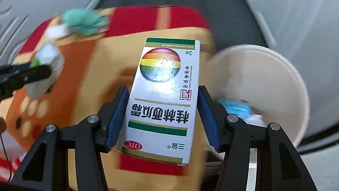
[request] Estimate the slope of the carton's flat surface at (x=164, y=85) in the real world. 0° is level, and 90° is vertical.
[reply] 1 degree
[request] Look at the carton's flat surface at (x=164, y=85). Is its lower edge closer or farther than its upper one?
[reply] Closer
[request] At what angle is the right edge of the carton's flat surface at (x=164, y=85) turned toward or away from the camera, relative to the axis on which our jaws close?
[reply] 9 degrees toward the camera
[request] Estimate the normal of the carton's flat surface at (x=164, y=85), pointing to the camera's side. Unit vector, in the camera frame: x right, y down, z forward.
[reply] x=-0.09, y=-0.39, z=-0.92
